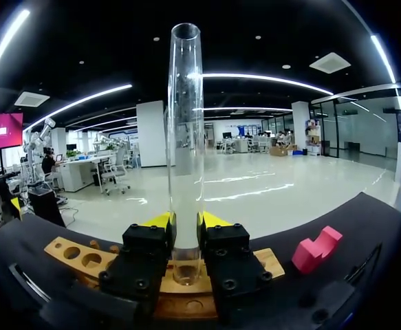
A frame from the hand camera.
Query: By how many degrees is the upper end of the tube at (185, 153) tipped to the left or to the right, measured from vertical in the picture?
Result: 0°.
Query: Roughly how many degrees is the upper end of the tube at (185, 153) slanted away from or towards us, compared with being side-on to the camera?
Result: Towards by 3°.
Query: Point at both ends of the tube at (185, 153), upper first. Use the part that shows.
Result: (187, 23) and (187, 285)
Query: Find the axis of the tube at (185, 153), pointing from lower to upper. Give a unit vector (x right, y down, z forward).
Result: x=0.01, y=-1.00, z=-0.09
